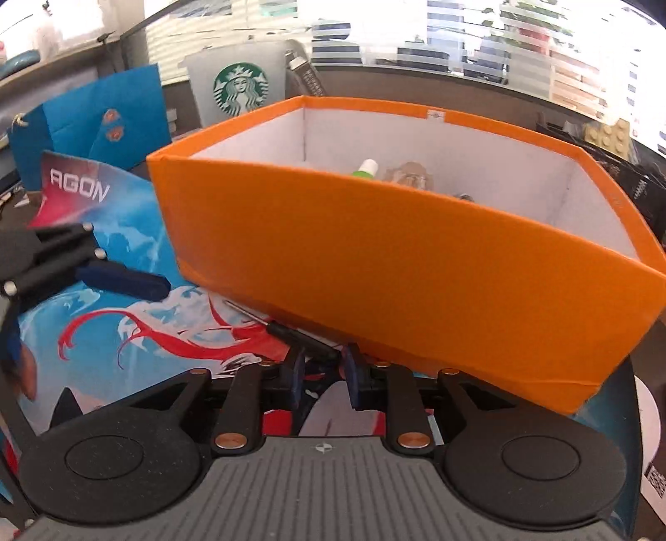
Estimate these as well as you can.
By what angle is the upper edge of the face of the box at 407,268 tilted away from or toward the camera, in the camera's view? 35 degrees toward
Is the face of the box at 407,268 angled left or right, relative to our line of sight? left
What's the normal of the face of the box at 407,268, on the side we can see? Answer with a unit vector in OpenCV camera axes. x=-0.44, y=0.56, z=-0.71
